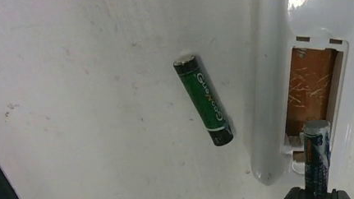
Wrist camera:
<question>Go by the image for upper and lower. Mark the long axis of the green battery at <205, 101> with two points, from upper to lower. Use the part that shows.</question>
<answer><181, 57> and <227, 143></answer>
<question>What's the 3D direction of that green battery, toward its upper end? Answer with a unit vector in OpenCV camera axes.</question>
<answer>(-0.45, -0.85, -0.27)</answer>
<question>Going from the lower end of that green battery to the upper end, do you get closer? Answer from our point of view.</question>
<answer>yes</answer>
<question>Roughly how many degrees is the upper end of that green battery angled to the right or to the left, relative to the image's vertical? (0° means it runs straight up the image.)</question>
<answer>28 degrees to the left</answer>
